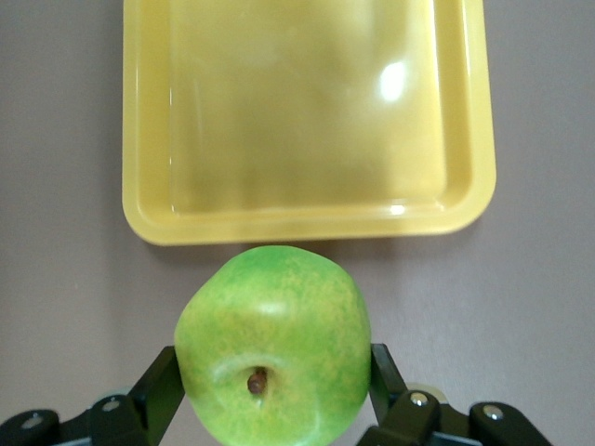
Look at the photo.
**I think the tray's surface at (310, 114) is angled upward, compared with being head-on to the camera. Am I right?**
yep

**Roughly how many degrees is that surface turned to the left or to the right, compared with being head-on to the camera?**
9 deg left

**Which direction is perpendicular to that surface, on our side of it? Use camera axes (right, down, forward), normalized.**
(-0.18, -0.09, -0.98)

